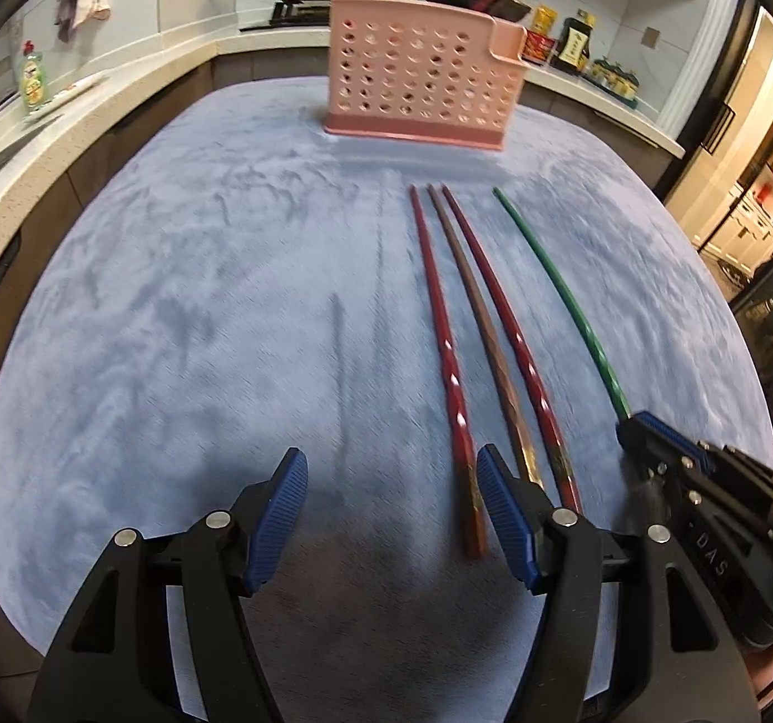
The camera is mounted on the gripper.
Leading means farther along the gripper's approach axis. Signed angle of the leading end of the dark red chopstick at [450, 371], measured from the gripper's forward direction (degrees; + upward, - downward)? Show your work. Ends: upper [411, 185]; lower [475, 558]
Axis, lower to upper (right, down, forward): (-0.07, -0.88, 0.47)
Fingers: (0.00, -0.27, 0.96)
Result: 46
